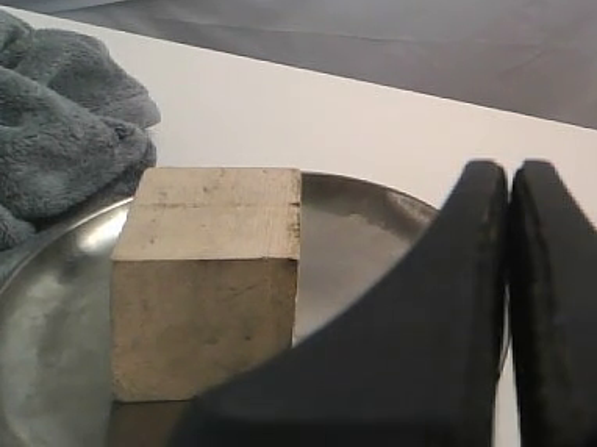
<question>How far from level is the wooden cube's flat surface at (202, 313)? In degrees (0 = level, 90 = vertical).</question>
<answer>89 degrees</answer>
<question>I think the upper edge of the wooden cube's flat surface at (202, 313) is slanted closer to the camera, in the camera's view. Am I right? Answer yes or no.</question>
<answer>Yes</answer>
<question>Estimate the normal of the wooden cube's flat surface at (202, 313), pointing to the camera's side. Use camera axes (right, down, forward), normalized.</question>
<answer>(-0.05, 0.54, -0.84)</answer>
